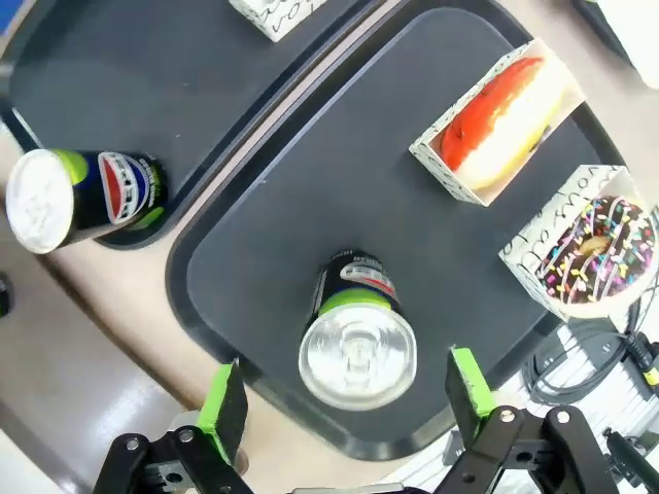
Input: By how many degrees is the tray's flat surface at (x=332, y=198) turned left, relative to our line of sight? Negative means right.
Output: 0
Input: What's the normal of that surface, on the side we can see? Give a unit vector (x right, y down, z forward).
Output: x=-0.01, y=0.20, z=-0.98
